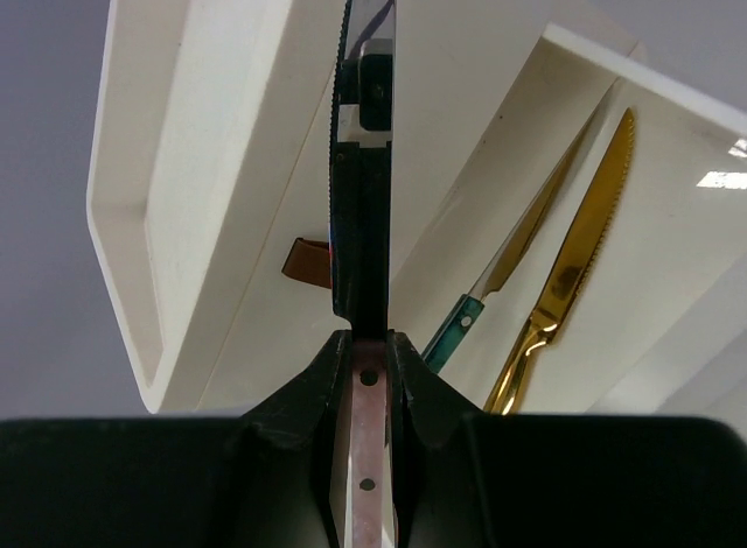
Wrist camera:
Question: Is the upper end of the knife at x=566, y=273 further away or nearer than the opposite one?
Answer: Nearer

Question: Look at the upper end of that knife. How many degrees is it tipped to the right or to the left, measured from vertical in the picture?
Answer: 25° to the right

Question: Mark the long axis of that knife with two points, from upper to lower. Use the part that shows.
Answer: x=641, y=111 and x=498, y=417

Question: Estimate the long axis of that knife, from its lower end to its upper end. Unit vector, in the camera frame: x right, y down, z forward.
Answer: (0.30, -0.91, -0.29)

